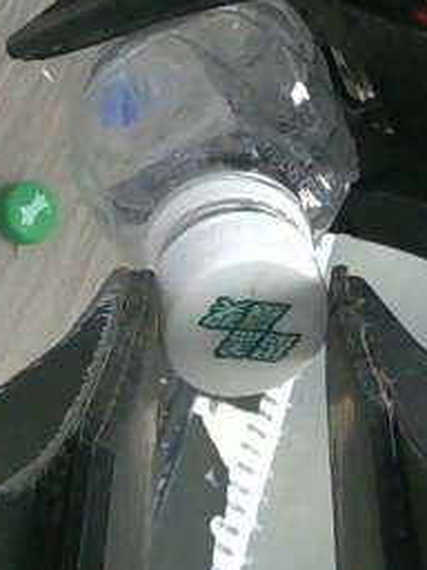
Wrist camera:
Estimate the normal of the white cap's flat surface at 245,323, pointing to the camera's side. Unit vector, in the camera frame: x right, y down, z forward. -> [0.09, 0.55, -0.83]
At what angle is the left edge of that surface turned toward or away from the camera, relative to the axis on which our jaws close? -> toward the camera by 7 degrees
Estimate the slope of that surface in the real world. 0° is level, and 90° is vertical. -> 52 degrees
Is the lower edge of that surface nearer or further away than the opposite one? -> further away
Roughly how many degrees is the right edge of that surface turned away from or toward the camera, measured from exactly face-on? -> away from the camera by 9 degrees
